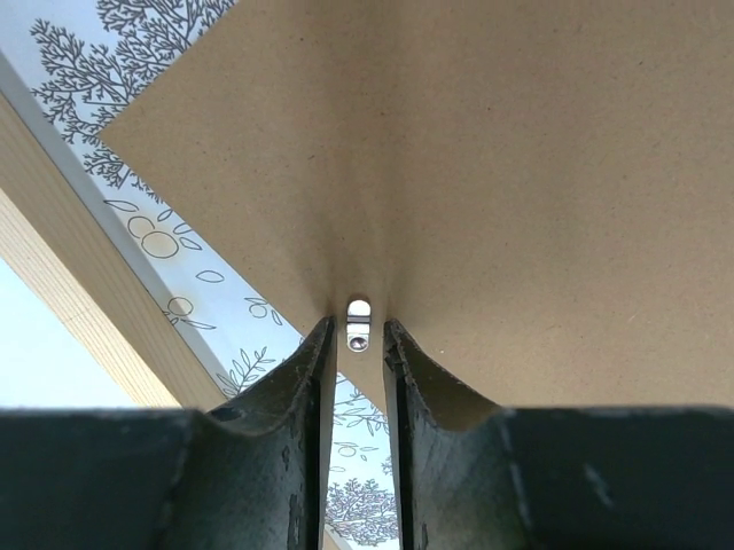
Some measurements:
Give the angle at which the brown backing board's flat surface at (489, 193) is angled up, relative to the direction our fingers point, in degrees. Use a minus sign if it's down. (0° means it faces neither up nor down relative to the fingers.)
17
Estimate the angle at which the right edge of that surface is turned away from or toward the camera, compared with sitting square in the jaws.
1 degree toward.
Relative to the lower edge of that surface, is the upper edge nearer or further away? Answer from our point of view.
Nearer.
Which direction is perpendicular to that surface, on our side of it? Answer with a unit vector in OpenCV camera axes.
(0.00, 0.55, -0.84)
